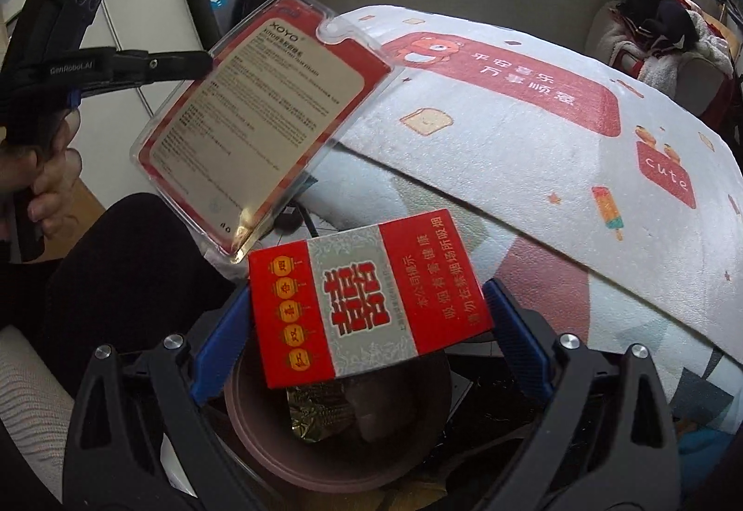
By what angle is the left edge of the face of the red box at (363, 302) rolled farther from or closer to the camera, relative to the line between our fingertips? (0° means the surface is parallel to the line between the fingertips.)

2° closer

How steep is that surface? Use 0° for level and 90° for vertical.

14°

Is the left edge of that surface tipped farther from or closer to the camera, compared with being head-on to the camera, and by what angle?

0°

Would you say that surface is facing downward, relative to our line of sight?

no

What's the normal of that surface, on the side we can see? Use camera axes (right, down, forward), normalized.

[0.03, -0.33, -0.94]

